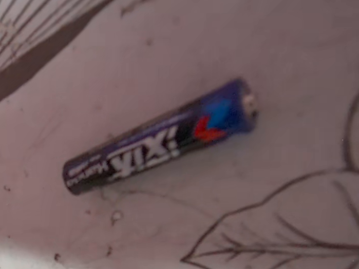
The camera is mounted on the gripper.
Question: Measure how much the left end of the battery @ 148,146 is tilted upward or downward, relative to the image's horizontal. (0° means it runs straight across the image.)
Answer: down by 24°

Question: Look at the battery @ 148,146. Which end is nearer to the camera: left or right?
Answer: right

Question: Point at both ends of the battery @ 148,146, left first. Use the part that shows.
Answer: 64,183 and 255,99

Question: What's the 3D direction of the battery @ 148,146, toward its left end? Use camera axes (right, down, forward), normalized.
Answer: x=-0.89, y=0.33, z=0.33

